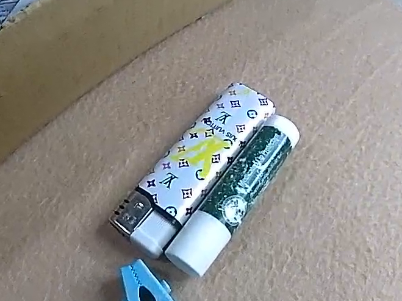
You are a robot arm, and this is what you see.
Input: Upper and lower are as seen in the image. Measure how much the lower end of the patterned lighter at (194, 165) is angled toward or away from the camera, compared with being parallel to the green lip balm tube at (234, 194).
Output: 0°
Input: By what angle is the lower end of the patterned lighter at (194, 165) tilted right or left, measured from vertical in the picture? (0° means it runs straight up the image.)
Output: Left by 39°
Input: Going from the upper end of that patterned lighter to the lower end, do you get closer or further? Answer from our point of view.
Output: Closer
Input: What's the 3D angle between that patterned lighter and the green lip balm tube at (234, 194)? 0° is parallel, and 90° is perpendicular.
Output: 2°
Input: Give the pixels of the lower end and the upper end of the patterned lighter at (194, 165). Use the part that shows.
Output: (132, 242) and (257, 89)
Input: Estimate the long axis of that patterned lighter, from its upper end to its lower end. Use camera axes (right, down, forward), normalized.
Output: [-0.57, 0.70, -0.43]
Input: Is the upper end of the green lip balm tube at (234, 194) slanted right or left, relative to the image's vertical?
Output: Right
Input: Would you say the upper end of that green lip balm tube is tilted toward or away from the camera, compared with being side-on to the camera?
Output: Away
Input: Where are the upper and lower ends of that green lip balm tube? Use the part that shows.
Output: (287, 118) and (181, 270)
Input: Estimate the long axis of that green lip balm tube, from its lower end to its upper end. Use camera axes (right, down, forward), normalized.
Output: [0.55, -0.71, 0.44]
